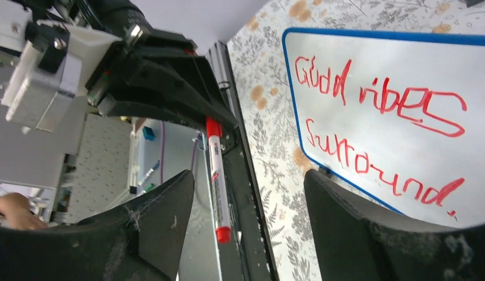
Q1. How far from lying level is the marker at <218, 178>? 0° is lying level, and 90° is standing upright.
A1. 9 degrees

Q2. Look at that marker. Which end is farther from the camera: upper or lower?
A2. upper

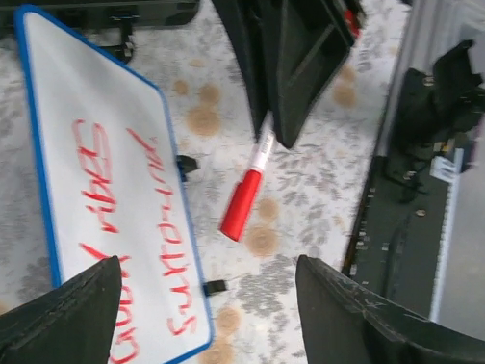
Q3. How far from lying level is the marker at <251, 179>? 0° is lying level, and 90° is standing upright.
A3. 0 degrees

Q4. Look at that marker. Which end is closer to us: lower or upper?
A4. lower

